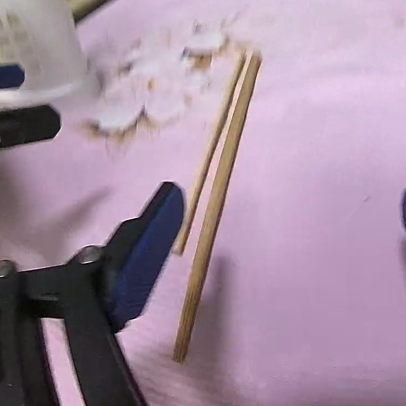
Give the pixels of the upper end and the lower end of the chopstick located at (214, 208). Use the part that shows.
(258, 52) and (178, 362)
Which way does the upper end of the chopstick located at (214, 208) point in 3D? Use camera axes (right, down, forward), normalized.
(0.24, -0.81, 0.53)
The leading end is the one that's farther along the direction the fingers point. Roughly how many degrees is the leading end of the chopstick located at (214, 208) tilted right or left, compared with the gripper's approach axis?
Right by 4 degrees
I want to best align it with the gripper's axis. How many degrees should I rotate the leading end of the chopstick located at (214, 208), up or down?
Turn it down by 22 degrees
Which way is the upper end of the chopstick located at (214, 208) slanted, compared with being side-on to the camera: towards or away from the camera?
Away from the camera
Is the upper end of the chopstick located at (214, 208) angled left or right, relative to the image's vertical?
Right
